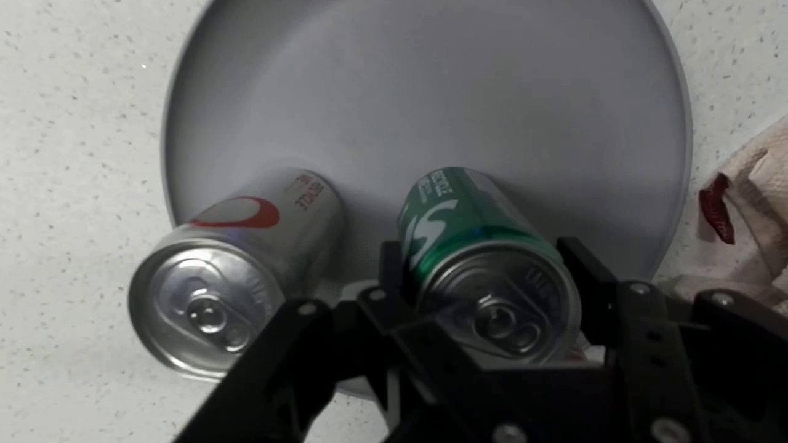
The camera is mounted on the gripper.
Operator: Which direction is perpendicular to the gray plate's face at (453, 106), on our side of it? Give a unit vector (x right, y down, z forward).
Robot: x=-0.02, y=0.32, z=-0.95
